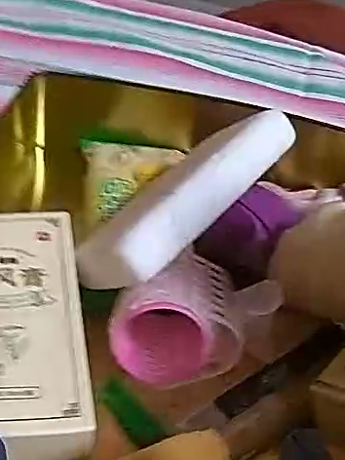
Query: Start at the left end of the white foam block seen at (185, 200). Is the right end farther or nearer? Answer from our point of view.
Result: farther
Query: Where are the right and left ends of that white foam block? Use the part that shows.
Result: (286, 114) and (84, 287)
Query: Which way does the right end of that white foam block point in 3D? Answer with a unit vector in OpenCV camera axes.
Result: x=0.69, y=-0.60, z=0.41
